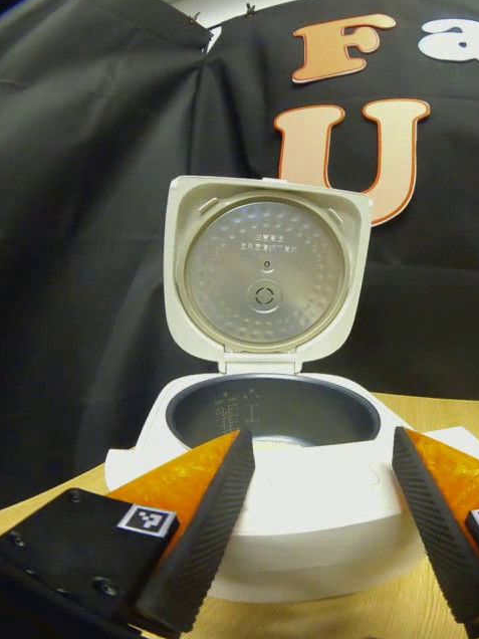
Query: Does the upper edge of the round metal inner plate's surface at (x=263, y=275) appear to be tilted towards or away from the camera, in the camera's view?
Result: Towards the camera.
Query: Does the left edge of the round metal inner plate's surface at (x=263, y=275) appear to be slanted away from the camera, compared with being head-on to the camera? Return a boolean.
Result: False
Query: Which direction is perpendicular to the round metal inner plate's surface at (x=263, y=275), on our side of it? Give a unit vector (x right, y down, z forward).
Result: x=0.07, y=0.39, z=-0.92
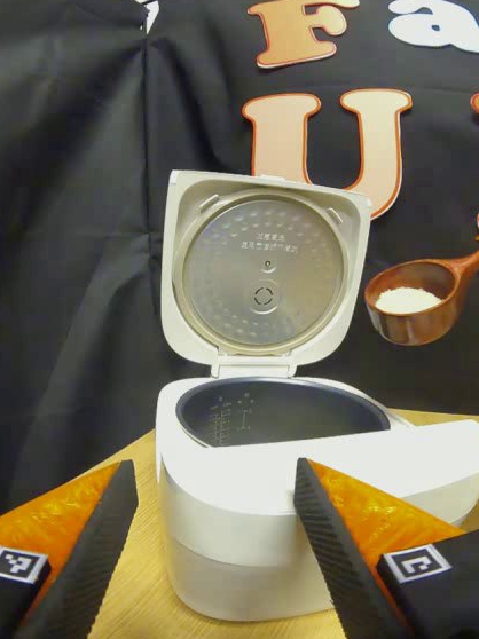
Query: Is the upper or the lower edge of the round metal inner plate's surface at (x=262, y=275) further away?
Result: The lower edge.
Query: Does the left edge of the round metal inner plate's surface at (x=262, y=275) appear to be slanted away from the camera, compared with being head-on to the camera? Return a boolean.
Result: False
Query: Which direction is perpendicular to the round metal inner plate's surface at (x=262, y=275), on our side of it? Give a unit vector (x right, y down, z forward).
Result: x=0.23, y=0.36, z=-0.90
